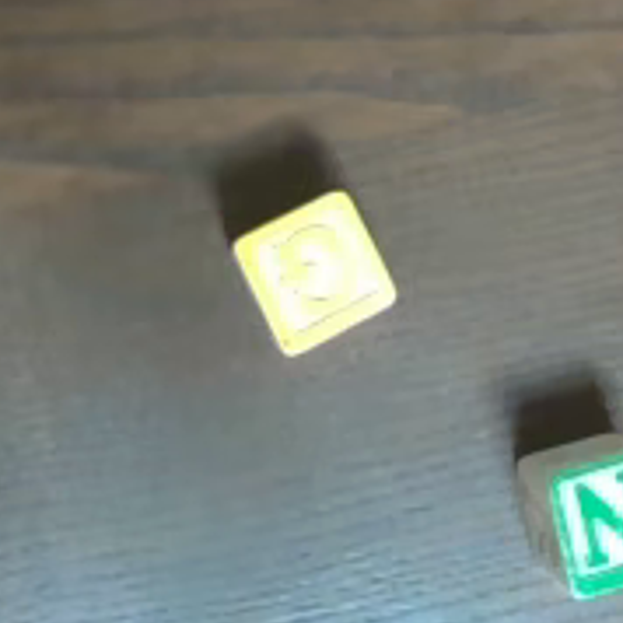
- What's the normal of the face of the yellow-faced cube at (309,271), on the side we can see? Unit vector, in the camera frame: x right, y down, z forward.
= (0.10, 0.03, -1.00)
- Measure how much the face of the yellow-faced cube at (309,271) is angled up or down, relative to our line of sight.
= 0 deg
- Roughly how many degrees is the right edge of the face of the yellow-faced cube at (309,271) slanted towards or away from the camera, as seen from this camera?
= 5 deg away
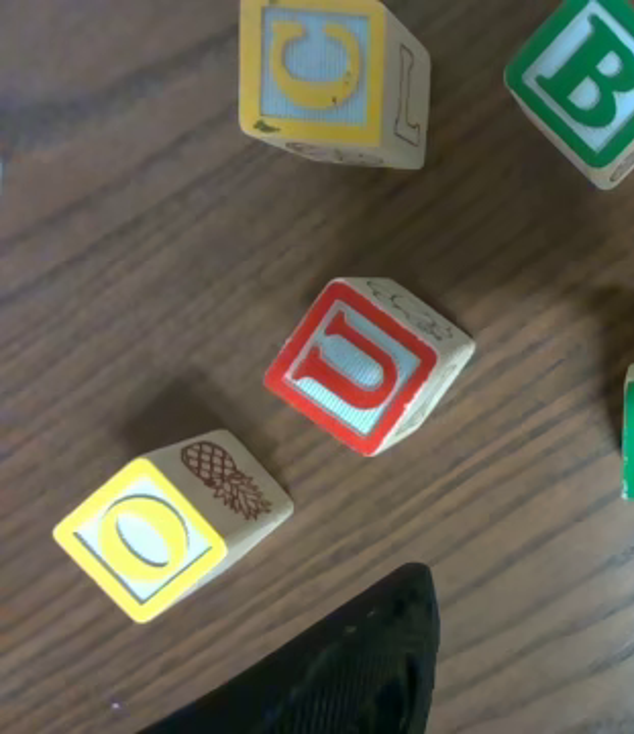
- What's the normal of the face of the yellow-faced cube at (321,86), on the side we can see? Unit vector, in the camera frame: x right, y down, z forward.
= (-0.33, 0.22, -0.92)
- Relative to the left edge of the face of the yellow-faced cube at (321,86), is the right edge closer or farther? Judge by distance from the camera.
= Closer
